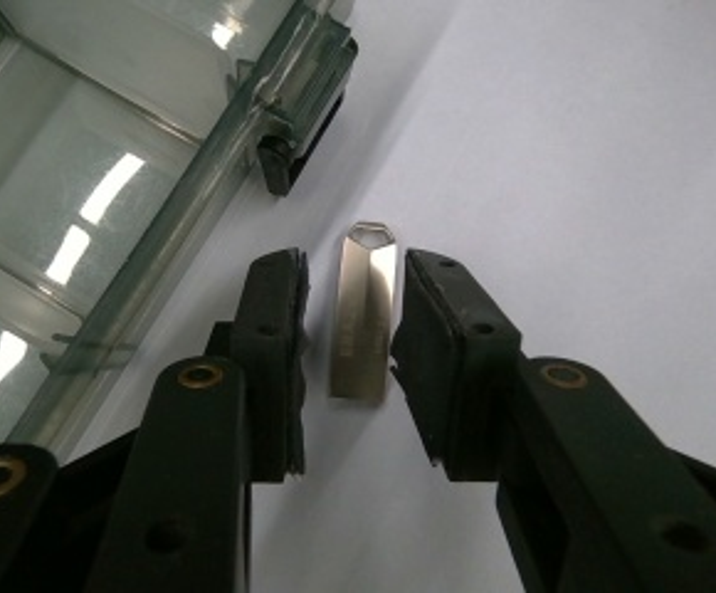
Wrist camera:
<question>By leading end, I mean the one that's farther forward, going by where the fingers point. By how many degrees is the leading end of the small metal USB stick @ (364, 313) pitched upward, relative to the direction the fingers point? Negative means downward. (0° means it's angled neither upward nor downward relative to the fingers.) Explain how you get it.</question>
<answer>Ends: upper (373, 222); lower (354, 403)
Axis, lower to upper (right, down, forward): x=0.10, y=-0.99, z=0.10
Fingers: x=-0.07, y=-0.32, z=0.95
Result: 66</answer>
